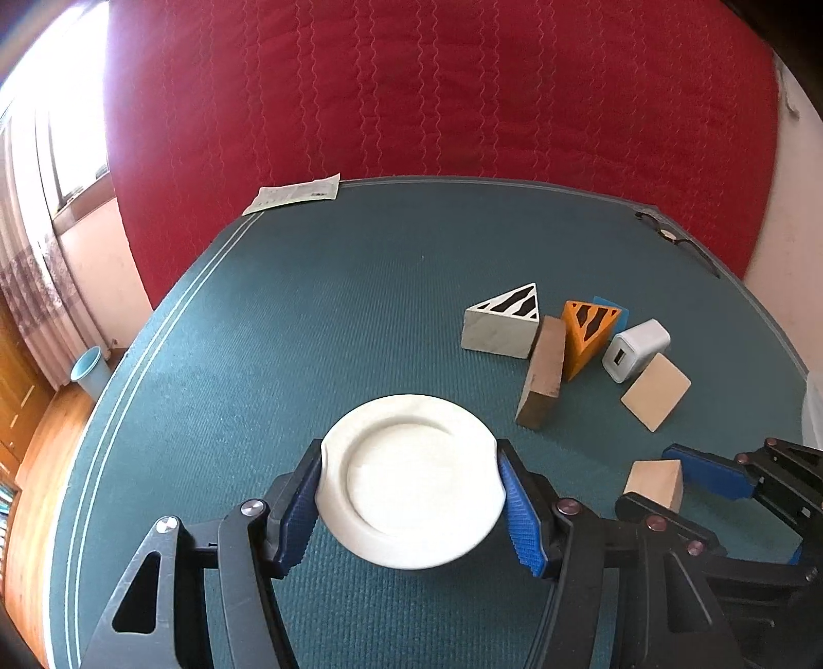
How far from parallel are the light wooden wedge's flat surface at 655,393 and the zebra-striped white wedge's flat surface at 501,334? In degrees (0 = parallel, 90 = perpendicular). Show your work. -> Normal (right, down, forward): [-0.61, -0.28, -0.75]
Other normal: [-0.30, 0.61, -0.73]
Result: 56 degrees
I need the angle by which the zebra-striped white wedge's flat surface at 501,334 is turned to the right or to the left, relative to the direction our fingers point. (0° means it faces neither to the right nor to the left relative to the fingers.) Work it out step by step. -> Normal (right, down, forward): [-0.30, 0.61, -0.73]
Fingers: [0.00, -0.18, 0.98]
Result: 20 degrees left
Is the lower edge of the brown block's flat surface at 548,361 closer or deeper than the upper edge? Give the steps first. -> Normal (right, down, forward): [-0.04, -0.74, -0.68]
Result: Closer
